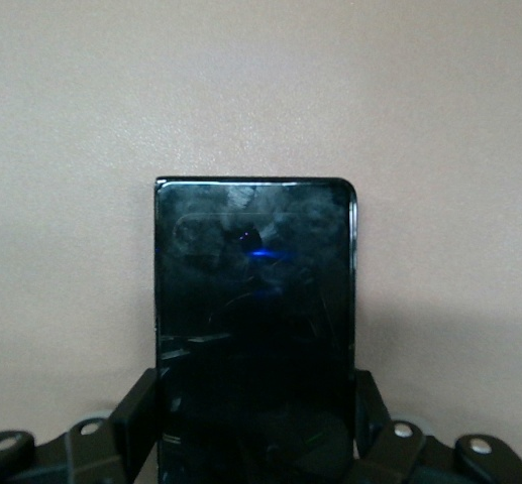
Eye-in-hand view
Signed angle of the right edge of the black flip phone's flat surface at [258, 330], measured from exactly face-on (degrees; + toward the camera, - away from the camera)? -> 2
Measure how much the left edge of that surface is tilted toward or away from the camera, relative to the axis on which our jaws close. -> toward by 1 degree
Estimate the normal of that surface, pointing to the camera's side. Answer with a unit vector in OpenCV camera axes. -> x=-0.03, y=0.04, z=-1.00
